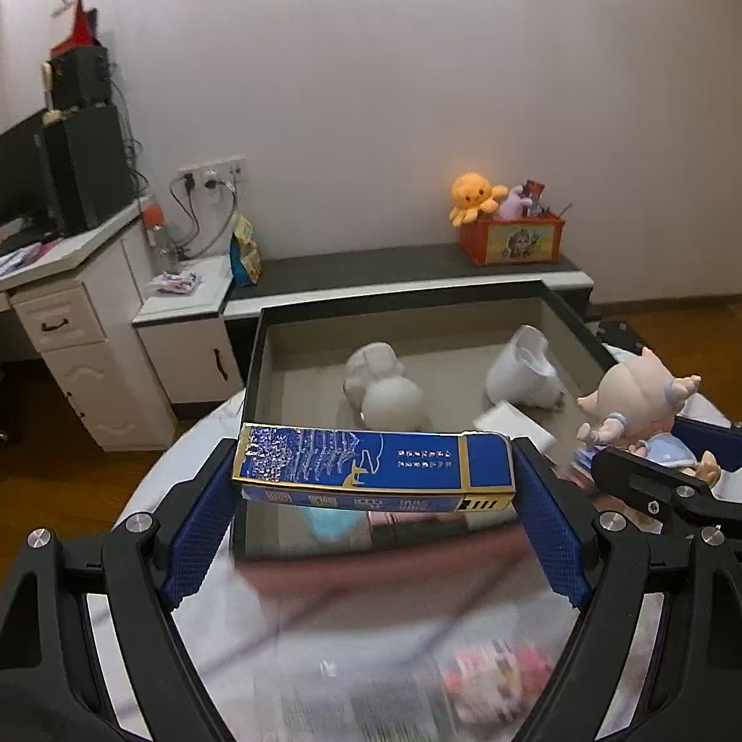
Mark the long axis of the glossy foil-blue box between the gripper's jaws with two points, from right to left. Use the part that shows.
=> (514, 469) and (233, 464)
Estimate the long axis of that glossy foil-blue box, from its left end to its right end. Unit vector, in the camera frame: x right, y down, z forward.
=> [1.00, 0.02, -0.03]
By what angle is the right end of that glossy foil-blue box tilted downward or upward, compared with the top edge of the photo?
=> 1° down
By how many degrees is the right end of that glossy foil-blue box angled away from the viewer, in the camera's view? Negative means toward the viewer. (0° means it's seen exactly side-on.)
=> -1
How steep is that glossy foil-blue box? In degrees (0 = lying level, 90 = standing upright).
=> 2°
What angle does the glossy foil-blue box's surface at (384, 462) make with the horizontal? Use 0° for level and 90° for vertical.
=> 11°
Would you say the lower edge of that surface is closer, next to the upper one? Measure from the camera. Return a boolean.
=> true
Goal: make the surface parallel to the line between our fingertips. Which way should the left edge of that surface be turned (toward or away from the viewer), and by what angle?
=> turn it 1° toward the viewer
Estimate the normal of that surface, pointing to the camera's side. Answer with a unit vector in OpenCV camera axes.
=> [0.00, -0.63, -0.77]
